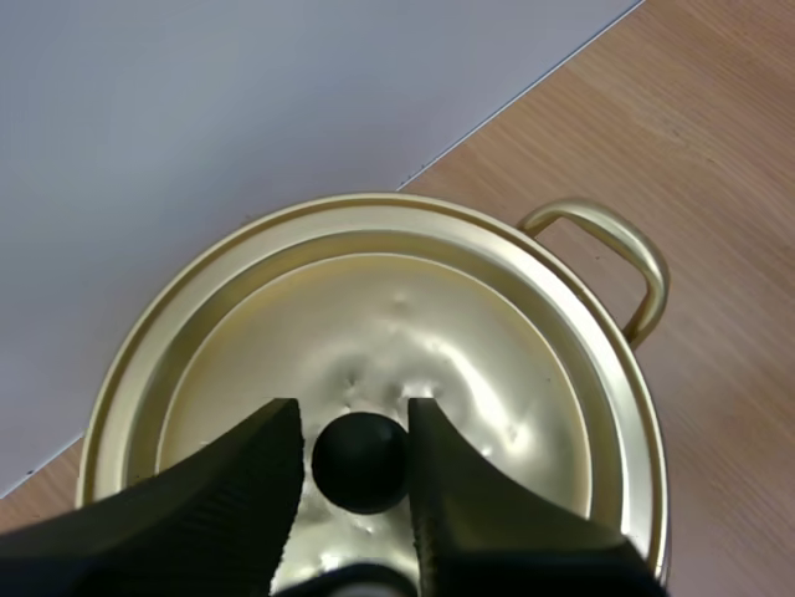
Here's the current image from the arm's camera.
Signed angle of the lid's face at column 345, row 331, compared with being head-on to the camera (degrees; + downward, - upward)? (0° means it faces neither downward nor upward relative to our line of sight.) -3
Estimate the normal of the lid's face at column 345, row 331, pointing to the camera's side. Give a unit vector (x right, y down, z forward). (0.02, -0.13, -0.99)
